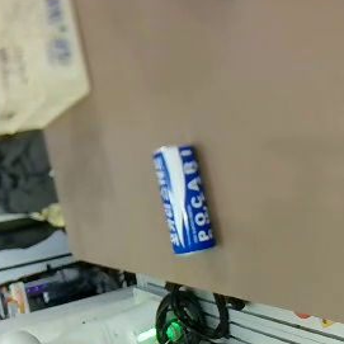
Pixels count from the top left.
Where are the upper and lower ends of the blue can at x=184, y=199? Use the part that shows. x=172, y=145 and x=195, y=253
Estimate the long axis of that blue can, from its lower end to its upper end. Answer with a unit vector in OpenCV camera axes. x=-0.21, y=-0.97, z=0.06
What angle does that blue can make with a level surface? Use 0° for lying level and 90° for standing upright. 1°
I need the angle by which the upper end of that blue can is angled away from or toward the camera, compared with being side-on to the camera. 0°
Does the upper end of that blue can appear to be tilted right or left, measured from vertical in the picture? Left
